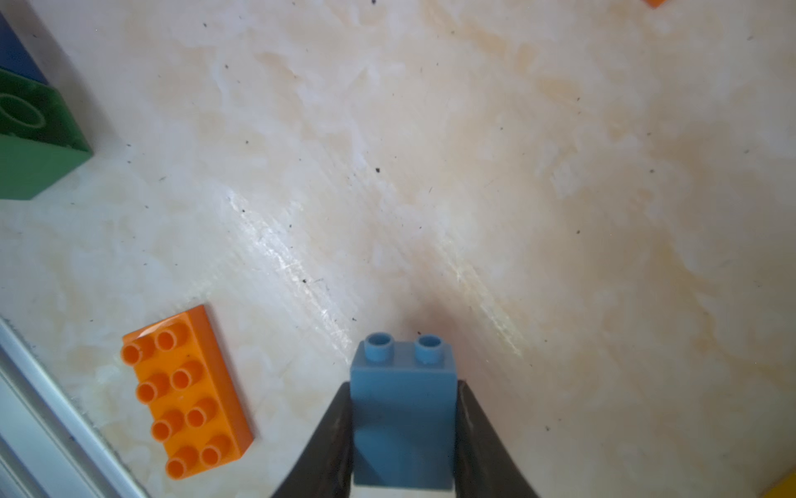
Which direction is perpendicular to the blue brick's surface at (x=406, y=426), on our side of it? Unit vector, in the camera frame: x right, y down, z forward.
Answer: x=0.00, y=0.12, z=-0.99
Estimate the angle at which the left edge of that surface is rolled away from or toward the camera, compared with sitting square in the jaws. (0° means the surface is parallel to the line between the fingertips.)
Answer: 1 degree toward
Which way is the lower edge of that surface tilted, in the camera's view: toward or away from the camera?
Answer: away
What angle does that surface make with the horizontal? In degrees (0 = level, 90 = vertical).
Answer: 3 degrees
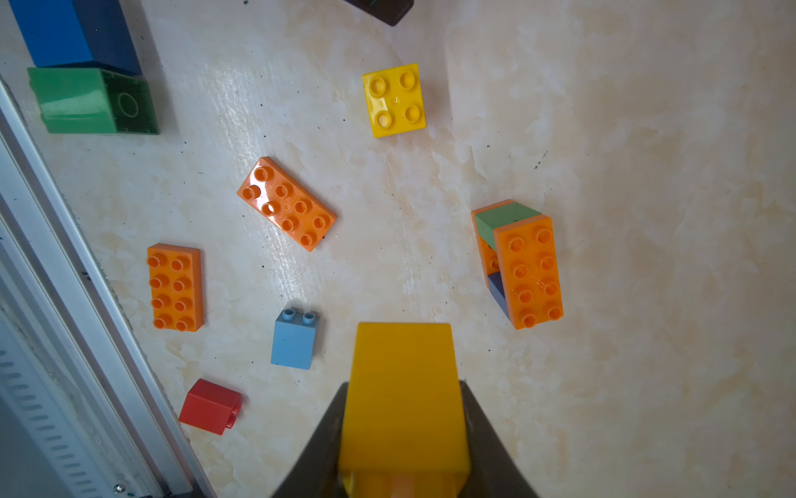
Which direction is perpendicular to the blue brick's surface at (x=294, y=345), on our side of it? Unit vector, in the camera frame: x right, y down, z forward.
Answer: x=0.02, y=0.32, z=-0.95
